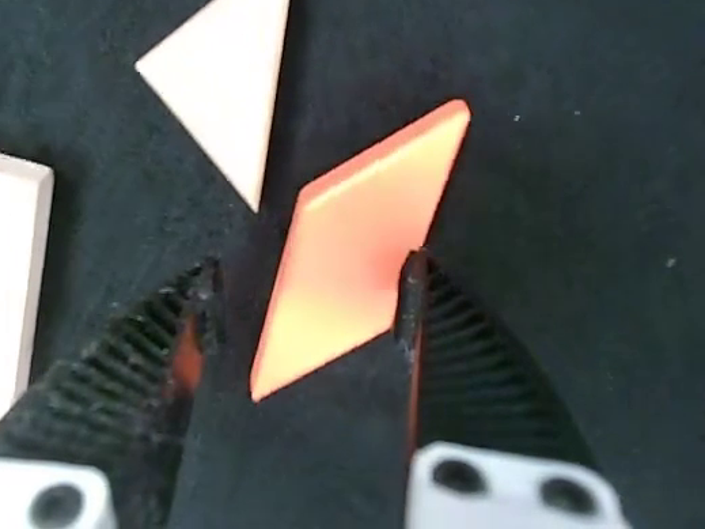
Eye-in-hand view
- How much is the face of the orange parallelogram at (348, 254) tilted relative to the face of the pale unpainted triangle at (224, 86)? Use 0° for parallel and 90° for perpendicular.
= 6 degrees.
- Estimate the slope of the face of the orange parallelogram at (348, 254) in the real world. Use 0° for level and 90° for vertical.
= 3 degrees.
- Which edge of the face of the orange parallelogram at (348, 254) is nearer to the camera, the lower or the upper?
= The upper edge.
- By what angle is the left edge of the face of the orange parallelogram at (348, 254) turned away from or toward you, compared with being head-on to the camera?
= Toward me by 11 degrees.
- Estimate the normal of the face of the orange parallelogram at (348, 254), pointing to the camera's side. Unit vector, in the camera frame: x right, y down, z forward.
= [0.16, 0.51, -0.85]
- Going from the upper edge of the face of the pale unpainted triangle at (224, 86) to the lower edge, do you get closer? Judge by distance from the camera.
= No.
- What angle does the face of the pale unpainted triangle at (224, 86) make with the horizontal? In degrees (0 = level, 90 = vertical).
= 4 degrees.
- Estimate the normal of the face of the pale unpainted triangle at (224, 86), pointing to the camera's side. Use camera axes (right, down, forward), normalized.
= [0.07, 0.46, -0.89]
